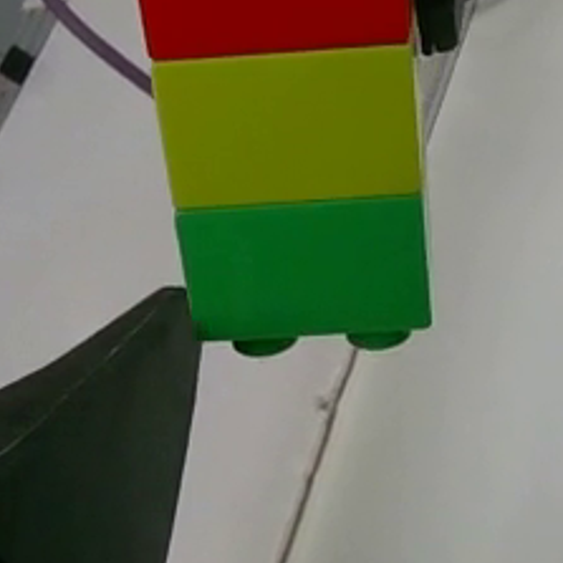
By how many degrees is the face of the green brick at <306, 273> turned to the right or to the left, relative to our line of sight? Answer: to the left by 7°
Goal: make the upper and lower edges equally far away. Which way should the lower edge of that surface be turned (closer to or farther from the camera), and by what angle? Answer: turn it closer to the camera by 25°
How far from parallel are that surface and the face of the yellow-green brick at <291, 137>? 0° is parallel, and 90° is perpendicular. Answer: 1°
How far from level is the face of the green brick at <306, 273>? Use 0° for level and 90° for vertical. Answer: 62°
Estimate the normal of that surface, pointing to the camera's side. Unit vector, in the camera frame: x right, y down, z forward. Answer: [-0.13, 0.43, -0.89]
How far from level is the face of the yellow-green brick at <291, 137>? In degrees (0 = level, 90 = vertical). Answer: 63°
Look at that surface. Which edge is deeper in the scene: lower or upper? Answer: the lower edge
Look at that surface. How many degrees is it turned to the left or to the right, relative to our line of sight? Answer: to the left by 7°
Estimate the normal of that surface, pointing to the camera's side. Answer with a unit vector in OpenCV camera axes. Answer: [-0.12, 0.44, -0.89]
